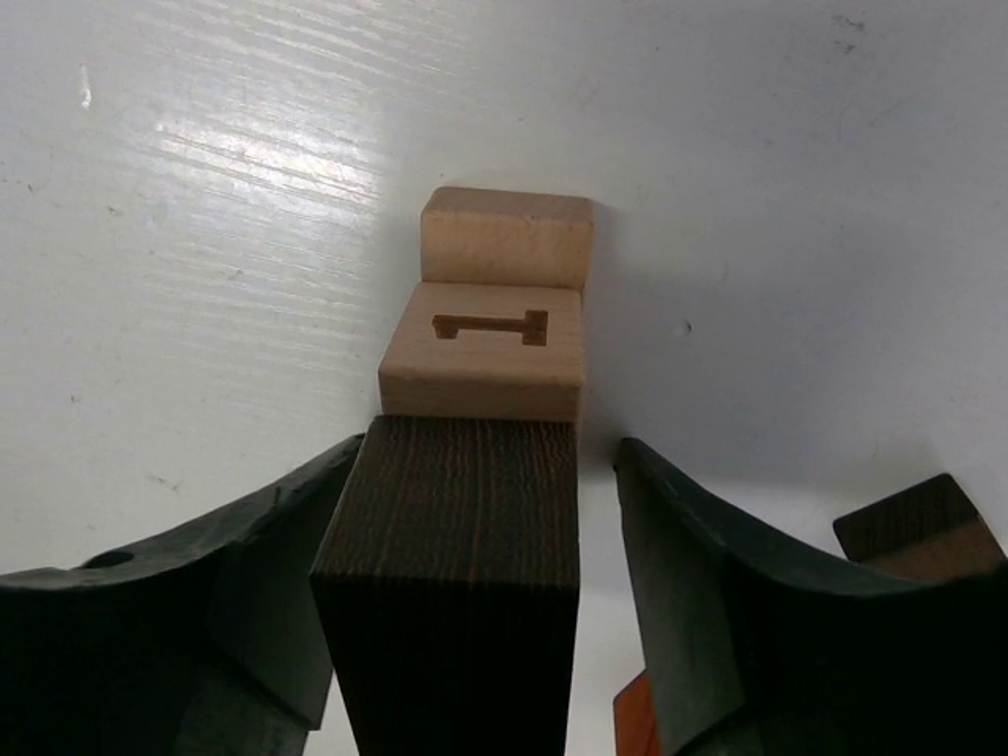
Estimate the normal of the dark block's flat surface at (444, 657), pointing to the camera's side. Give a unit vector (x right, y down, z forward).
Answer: [-0.09, 0.52, -0.85]
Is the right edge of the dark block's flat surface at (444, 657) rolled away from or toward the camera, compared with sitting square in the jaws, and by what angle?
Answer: 3 degrees toward
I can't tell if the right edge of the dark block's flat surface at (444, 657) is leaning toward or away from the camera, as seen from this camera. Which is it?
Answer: Toward
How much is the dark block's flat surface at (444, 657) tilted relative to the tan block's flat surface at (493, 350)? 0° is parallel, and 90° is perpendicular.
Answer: 87 degrees
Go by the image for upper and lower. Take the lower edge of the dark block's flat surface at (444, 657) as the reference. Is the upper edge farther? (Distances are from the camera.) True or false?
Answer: False
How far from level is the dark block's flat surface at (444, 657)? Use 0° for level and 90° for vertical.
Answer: 2 degrees
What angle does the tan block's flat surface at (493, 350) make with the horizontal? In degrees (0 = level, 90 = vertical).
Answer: 90 degrees
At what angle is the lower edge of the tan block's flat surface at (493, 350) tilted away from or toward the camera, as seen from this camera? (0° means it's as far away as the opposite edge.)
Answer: 59 degrees toward
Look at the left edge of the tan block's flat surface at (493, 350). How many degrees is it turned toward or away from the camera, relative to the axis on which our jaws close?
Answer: 2 degrees toward
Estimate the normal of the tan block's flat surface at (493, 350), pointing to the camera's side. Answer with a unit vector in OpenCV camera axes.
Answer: [0.02, -0.83, -0.56]
